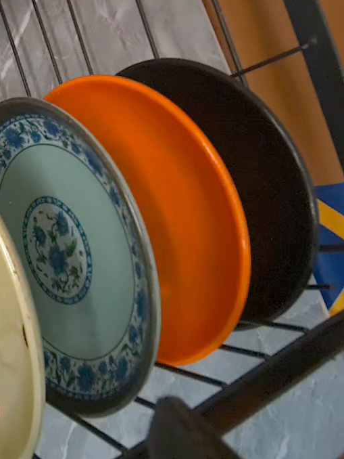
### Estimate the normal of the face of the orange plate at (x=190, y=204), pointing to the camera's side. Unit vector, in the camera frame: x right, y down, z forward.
[-0.45, 0.26, -0.86]

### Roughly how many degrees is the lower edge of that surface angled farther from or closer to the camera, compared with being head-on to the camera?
Farther from the camera by 14°.

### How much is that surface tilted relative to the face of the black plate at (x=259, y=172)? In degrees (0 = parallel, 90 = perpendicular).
5°.

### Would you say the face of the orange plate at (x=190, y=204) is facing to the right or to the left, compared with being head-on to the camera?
To the left.

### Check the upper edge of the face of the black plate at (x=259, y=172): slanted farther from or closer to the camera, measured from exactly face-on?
Closer to the camera.

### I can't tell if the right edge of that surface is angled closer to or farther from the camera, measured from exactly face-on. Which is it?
Closer to the camera.

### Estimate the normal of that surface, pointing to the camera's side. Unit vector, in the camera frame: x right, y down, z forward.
[-0.38, 0.22, -0.90]

